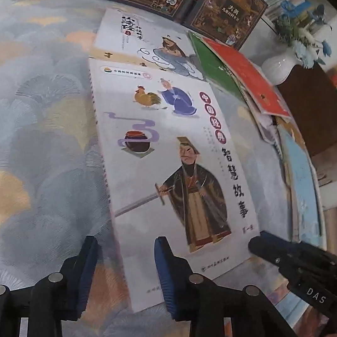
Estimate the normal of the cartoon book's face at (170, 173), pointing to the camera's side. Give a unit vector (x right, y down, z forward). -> (0.51, -0.38, -0.77)
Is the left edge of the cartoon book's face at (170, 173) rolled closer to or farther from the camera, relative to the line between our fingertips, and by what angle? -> Closer by 18°
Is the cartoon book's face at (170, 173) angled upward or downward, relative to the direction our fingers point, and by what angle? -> Up by 32°
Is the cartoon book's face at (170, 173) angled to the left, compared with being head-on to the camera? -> No
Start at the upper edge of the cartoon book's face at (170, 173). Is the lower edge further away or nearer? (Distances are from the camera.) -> Nearer
